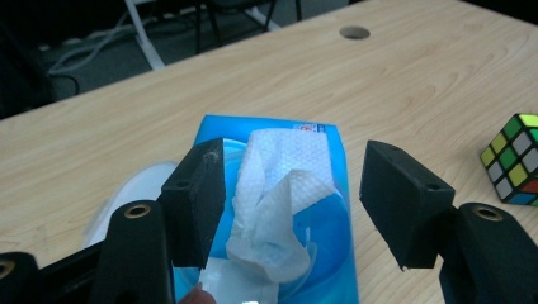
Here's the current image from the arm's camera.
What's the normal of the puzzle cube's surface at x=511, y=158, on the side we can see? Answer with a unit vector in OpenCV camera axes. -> [-1.00, -0.06, 0.07]
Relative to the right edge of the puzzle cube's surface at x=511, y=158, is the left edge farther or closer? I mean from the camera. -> Farther.
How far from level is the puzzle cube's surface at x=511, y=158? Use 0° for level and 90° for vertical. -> 88°.
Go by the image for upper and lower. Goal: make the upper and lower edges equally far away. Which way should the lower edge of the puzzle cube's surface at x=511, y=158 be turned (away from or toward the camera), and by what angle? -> Turn it away from the camera by 6°.
